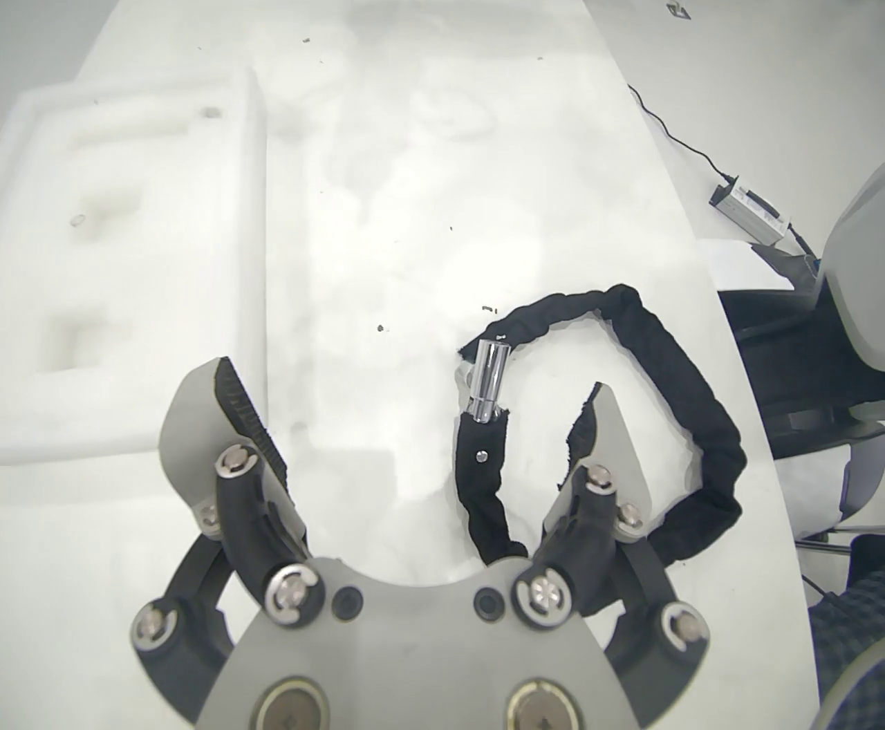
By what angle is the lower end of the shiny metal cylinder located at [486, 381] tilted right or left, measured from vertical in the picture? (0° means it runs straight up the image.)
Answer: 11° left
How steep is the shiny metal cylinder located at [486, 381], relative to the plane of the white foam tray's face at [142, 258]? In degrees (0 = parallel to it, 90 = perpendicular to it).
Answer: 21°
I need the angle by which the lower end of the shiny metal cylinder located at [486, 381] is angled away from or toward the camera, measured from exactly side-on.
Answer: 5° away from the camera
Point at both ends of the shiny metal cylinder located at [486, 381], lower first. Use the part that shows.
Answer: [478, 422] and [494, 341]
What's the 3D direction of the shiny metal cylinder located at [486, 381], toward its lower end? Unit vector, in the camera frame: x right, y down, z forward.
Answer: x=-0.19, y=0.98, z=0.06
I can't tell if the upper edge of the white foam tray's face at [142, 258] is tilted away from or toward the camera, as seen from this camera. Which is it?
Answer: away from the camera
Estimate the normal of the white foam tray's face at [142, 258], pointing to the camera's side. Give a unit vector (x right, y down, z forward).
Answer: x=0.07, y=-0.30, z=-0.95
